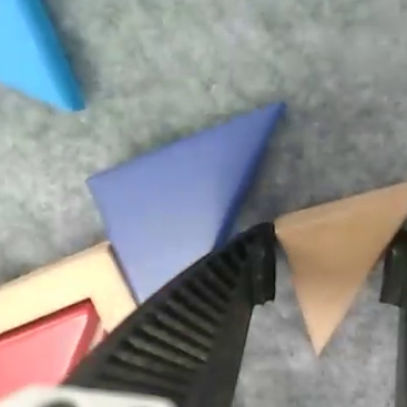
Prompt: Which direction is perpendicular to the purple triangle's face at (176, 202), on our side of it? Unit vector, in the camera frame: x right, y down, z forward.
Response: x=-0.24, y=0.26, z=-0.94

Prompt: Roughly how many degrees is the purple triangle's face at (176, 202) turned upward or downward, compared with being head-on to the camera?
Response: 15° downward

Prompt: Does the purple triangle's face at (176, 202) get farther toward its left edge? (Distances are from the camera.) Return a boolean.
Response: true

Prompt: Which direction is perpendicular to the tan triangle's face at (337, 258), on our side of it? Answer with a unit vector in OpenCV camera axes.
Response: x=-0.20, y=0.31, z=-0.93

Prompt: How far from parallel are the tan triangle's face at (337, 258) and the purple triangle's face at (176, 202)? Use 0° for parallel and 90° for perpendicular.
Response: 4°

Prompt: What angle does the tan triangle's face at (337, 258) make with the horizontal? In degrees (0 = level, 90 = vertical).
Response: 5°

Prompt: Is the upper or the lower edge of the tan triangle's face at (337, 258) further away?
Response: the lower edge

